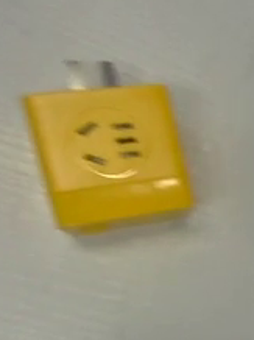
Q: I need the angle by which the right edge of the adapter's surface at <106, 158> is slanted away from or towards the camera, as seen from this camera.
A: 1° towards
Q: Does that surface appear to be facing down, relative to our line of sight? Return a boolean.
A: False
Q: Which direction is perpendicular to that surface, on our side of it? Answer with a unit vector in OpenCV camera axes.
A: x=0.00, y=-0.14, z=-0.99
